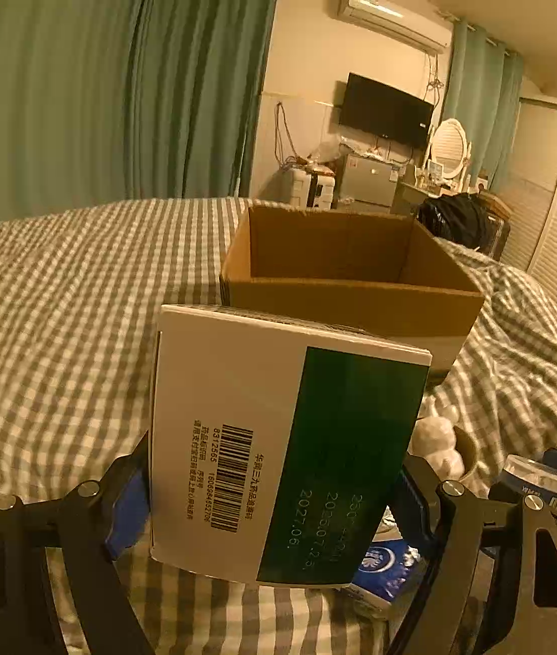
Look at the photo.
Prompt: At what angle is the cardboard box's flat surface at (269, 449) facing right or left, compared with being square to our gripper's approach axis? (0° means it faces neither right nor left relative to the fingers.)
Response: left by 2°

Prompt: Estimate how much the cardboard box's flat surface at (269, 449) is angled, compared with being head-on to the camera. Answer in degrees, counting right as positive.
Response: -2

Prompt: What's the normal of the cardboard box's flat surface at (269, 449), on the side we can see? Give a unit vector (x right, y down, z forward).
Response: [0.00, 0.05, -1.00]

